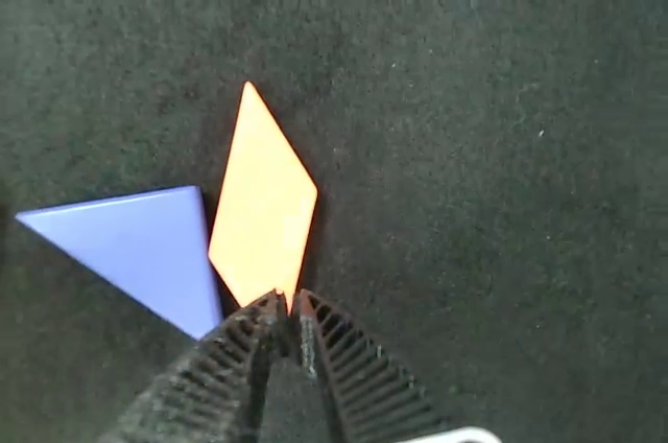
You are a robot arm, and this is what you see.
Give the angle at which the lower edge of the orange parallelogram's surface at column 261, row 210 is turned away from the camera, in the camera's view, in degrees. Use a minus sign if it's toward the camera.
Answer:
-1
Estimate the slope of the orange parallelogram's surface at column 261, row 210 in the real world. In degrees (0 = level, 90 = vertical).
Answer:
8 degrees
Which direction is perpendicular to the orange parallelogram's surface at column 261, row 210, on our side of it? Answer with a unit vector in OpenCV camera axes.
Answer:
[-0.05, 0.00, -1.00]
